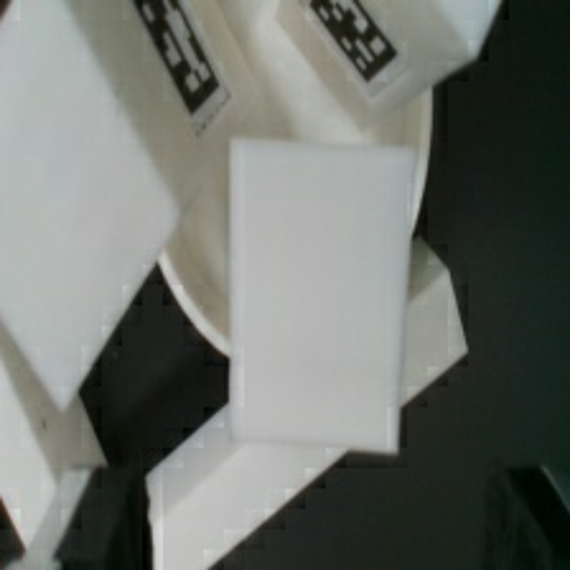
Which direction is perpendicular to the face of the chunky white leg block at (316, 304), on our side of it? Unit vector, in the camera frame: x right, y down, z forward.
x=0.01, y=0.26, z=-0.97
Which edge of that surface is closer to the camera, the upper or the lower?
Upper.
